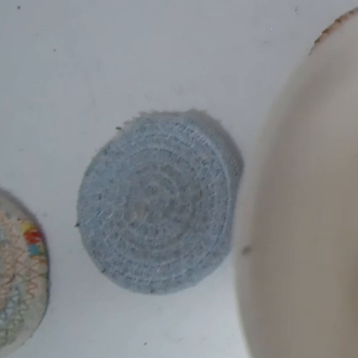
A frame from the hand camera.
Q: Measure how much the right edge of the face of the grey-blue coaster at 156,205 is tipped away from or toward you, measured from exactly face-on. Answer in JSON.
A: {"direction": "toward", "degrees": 43}
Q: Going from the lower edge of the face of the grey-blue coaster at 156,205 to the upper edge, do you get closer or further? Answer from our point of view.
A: Further
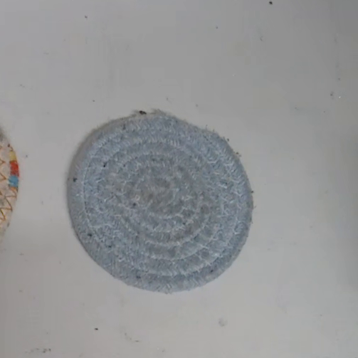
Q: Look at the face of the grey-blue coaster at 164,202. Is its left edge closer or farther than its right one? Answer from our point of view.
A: Closer
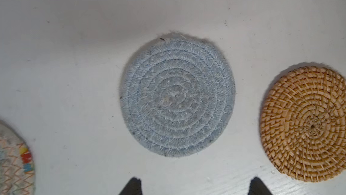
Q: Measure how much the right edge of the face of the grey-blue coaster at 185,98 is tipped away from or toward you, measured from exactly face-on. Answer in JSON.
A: {"direction": "away", "degrees": 5}
